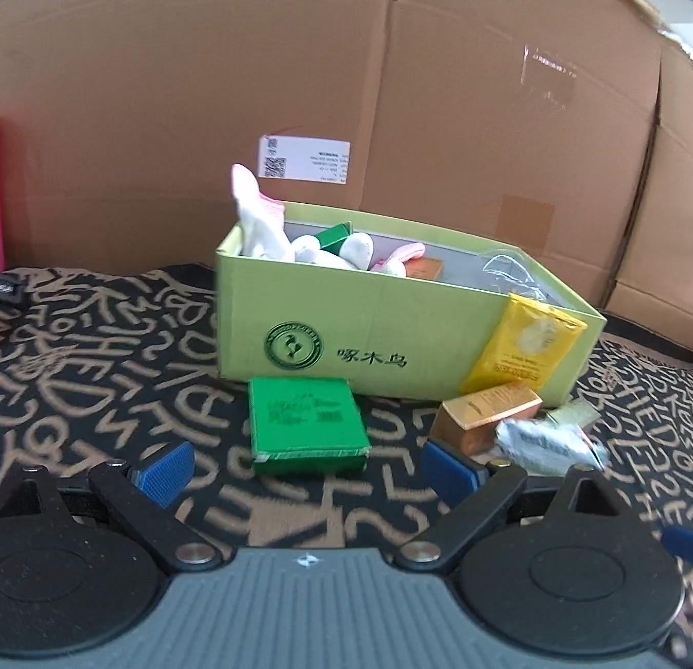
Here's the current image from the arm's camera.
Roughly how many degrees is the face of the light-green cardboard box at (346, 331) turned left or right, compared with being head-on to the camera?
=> right by 6 deg
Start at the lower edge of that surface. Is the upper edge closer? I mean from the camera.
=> yes
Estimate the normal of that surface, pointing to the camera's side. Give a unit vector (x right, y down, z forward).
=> [0.08, 0.54, -0.84]
